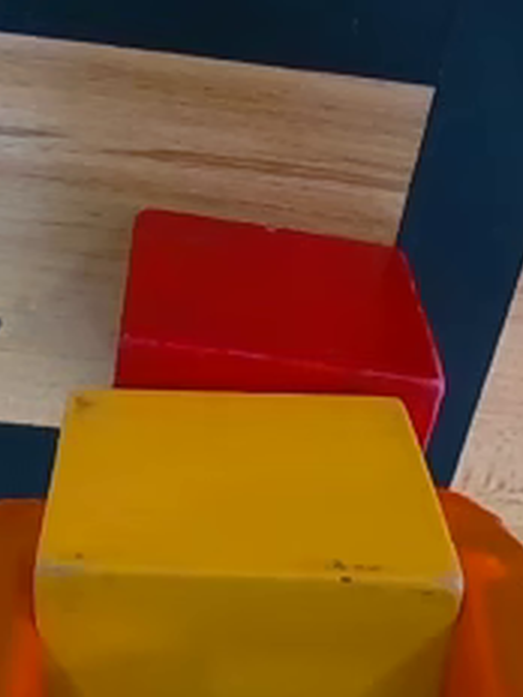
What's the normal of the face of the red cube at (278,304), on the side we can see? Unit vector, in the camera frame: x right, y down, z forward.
(0.18, -0.87, -0.46)
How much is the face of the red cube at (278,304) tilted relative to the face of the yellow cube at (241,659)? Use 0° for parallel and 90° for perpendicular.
87 degrees
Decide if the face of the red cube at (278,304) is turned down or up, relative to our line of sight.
up
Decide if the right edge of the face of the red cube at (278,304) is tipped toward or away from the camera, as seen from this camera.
away
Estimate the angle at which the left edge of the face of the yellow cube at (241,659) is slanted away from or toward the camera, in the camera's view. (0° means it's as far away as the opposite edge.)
toward by 2 degrees
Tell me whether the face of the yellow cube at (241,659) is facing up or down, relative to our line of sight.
down
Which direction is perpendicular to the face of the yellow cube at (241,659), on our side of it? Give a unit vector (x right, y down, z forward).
(0.05, 0.43, -0.90)
